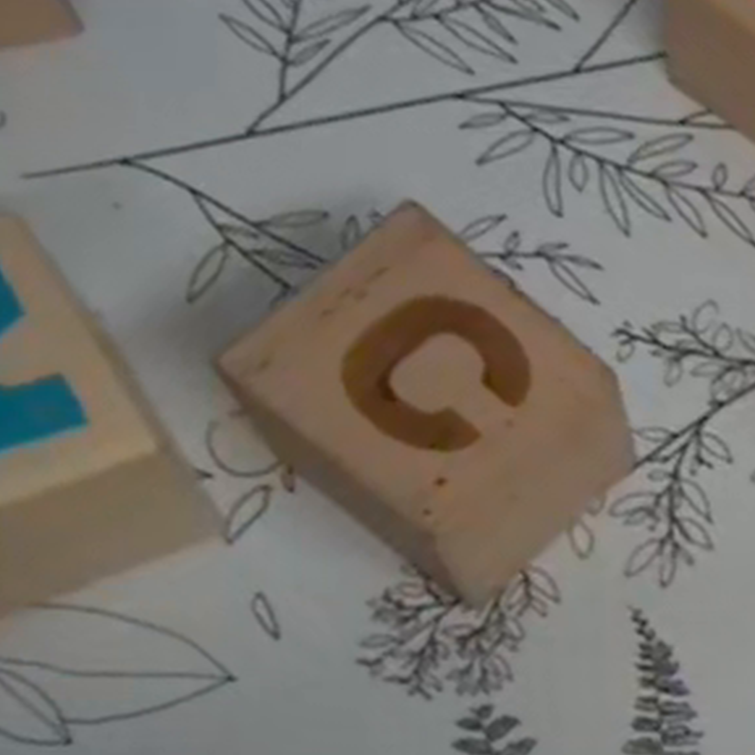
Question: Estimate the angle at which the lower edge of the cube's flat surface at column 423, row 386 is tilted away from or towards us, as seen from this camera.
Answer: Towards by 22°

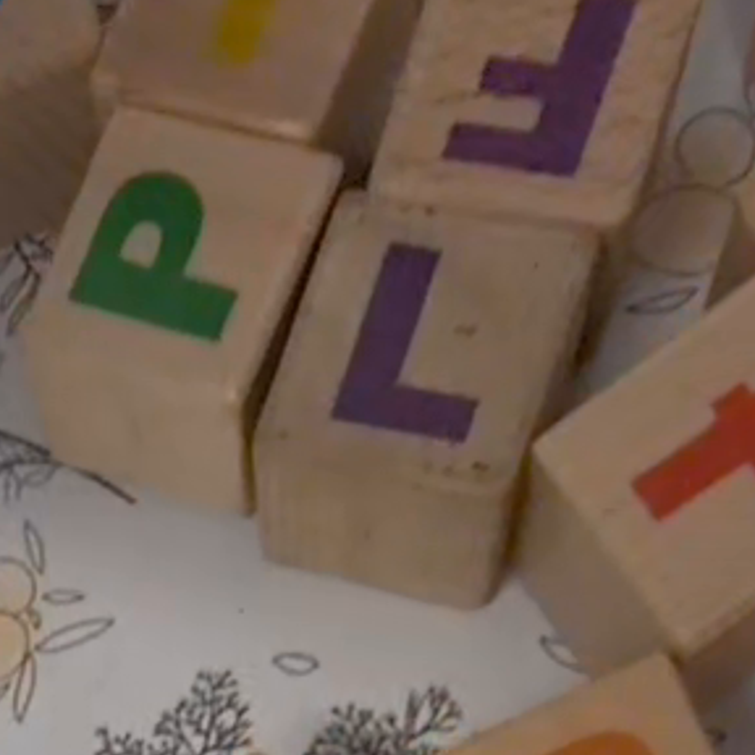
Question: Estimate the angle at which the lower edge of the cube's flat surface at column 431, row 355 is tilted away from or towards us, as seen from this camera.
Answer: Towards by 29°

